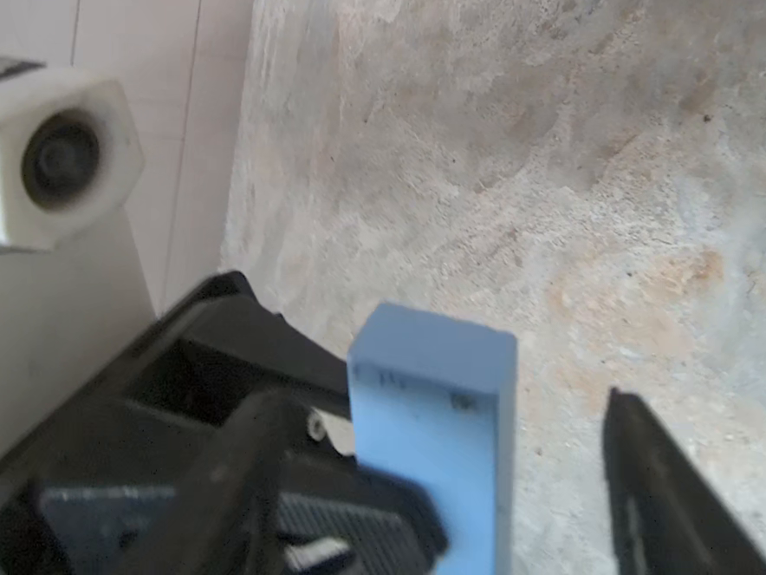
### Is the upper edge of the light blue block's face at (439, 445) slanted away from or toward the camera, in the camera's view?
toward

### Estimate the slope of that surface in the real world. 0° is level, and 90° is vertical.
43 degrees

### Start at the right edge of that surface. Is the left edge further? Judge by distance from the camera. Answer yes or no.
yes

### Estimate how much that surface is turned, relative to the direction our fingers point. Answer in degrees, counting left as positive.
17

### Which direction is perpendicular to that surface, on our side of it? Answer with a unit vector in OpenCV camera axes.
(-0.36, 0.56, -0.75)

